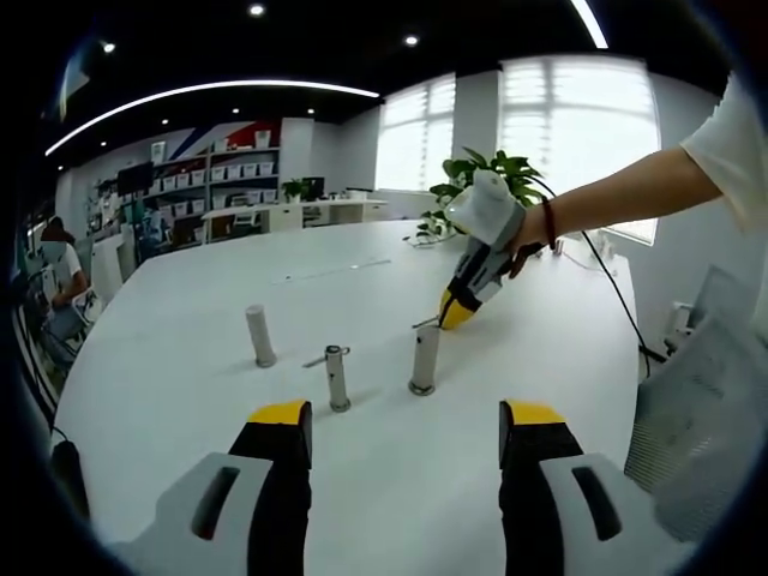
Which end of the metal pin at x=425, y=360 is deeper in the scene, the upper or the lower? Lower.
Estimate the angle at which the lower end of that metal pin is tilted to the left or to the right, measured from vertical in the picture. 6 degrees left.
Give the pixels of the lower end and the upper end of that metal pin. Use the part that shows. x=421, y=395 and x=428, y=325
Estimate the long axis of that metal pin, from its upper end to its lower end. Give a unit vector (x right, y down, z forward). (-0.01, 0.93, 0.37)
